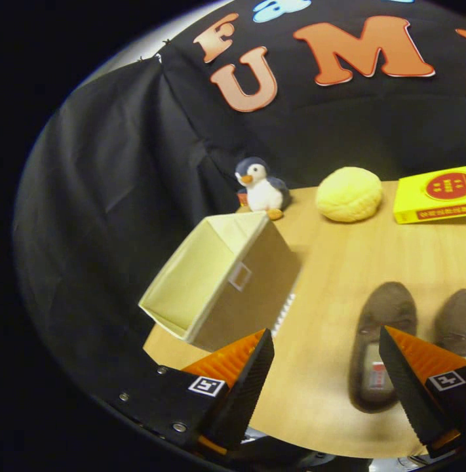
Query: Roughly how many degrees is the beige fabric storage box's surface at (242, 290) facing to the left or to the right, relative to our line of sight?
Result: Right by 48°
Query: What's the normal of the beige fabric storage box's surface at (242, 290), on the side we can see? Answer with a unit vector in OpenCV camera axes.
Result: [0.70, -0.02, -0.72]
